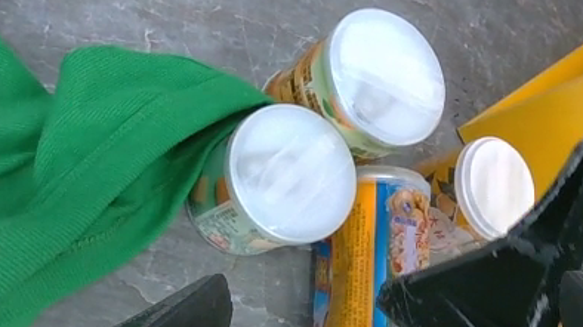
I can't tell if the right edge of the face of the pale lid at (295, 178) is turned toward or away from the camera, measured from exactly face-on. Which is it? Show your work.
Normal (right, down, forward): (0.46, -0.25, -0.85)
Result: Away.

